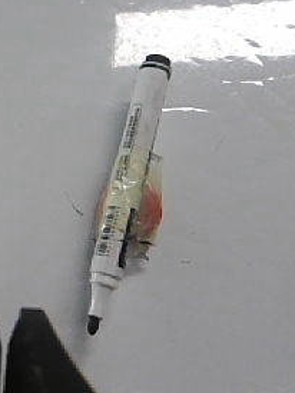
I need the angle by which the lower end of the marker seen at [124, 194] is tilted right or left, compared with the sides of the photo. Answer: 14 degrees left
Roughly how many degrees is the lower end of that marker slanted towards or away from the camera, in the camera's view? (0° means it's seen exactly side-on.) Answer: 30 degrees towards the camera
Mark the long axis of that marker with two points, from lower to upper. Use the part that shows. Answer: [89, 333] and [158, 54]
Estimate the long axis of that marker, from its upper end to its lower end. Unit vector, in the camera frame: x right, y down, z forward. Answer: [-0.19, 0.85, -0.49]
